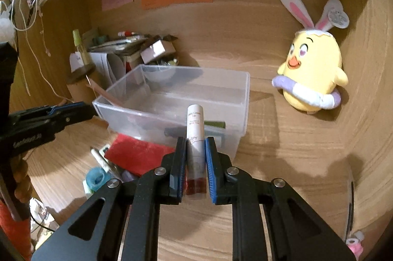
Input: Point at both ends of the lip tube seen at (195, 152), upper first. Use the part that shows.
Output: (195, 104) and (195, 198)
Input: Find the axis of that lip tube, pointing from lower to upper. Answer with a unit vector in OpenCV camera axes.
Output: [0.00, -0.88, 0.47]
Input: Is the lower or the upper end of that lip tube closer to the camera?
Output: the lower end
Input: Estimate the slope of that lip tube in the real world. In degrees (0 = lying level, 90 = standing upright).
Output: 15 degrees
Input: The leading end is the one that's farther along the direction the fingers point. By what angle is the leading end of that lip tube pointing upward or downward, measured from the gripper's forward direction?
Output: upward by 37 degrees
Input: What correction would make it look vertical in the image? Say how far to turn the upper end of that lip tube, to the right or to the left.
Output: 0 degrees
